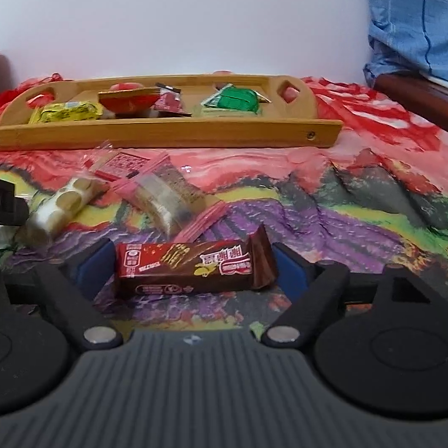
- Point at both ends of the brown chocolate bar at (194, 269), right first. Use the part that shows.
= (276, 260) and (112, 272)
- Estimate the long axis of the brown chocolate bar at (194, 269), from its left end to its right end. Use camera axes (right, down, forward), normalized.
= (0.98, -0.07, 0.19)
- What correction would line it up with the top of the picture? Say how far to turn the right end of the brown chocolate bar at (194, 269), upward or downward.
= turn it 4° downward
